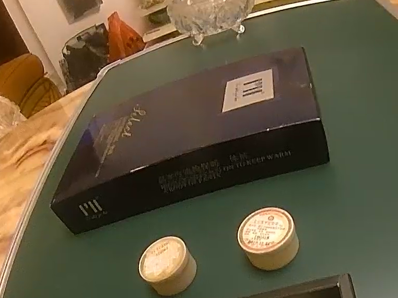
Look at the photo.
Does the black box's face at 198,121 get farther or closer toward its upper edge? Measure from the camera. Farther.
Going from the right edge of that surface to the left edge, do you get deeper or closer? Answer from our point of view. Deeper.
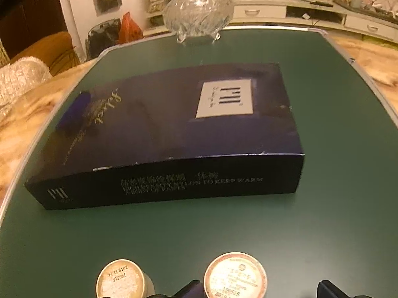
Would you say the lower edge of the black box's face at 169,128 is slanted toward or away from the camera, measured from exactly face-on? Toward the camera.
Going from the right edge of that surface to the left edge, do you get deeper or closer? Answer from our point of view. Deeper.
